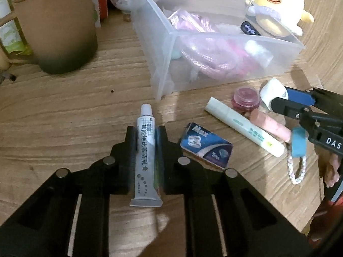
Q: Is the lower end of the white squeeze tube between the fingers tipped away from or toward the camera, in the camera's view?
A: Toward
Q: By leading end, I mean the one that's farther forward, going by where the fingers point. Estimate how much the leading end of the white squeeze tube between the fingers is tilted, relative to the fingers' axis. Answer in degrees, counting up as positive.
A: 41
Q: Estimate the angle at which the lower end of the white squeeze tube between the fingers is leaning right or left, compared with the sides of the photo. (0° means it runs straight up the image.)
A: Left by 1°
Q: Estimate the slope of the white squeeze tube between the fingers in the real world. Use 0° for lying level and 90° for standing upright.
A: 3°
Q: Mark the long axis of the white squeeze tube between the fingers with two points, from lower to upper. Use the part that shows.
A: 144,207 and 147,103
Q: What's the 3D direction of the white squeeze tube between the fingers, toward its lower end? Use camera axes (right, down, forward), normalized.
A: (0.05, 0.94, -0.35)
